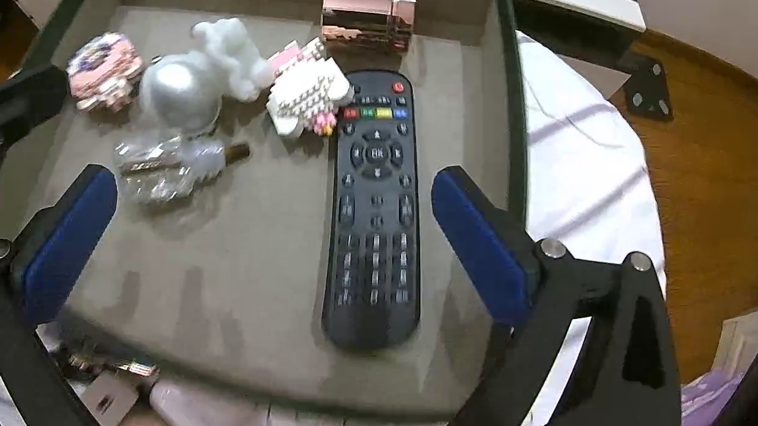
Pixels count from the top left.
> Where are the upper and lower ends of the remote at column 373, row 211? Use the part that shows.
column 371, row 69 and column 365, row 350
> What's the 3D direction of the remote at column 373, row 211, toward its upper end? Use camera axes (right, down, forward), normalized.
[-0.01, -0.97, 0.22]
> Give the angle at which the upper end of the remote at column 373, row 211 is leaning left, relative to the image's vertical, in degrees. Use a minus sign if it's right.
-1
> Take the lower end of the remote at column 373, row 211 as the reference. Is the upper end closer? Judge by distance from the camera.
No.
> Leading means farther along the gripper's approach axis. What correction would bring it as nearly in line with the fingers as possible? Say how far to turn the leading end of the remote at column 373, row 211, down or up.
Turn it 40 degrees down.
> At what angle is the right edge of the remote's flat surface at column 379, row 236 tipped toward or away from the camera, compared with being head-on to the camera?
7 degrees away from the camera.
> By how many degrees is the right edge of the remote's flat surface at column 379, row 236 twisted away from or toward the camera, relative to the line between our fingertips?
8 degrees toward the camera.
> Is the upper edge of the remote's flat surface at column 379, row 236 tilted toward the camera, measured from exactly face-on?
No.
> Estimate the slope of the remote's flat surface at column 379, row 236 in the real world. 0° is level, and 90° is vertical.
3 degrees.
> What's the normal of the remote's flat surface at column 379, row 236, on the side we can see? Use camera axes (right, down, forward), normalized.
[0.12, -0.23, -0.97]
